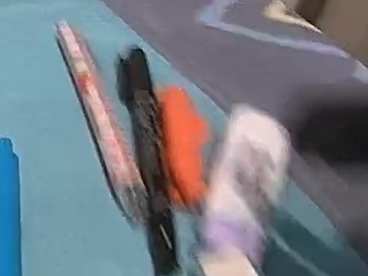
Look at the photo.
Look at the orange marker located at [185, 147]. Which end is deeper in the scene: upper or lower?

upper

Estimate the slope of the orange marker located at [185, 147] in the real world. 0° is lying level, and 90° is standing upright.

4 degrees

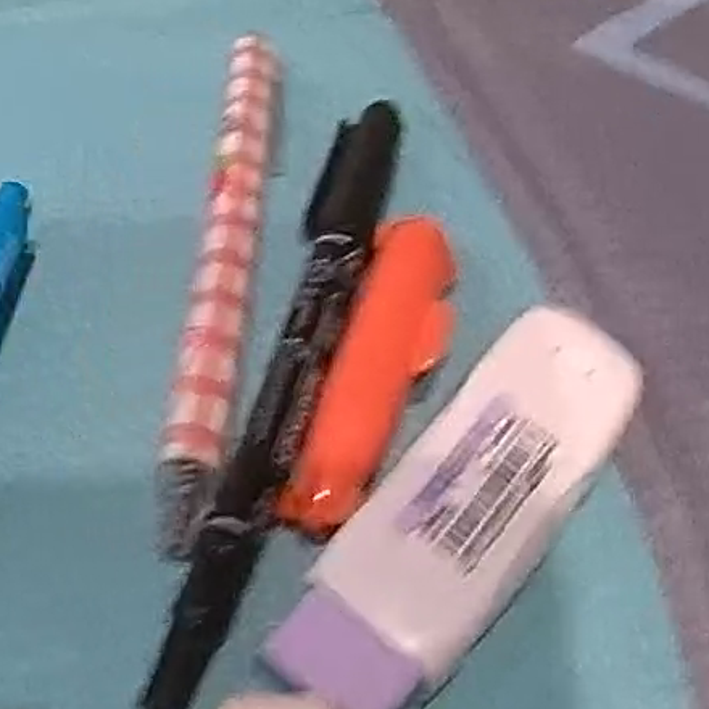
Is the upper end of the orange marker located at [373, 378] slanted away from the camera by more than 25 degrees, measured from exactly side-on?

yes

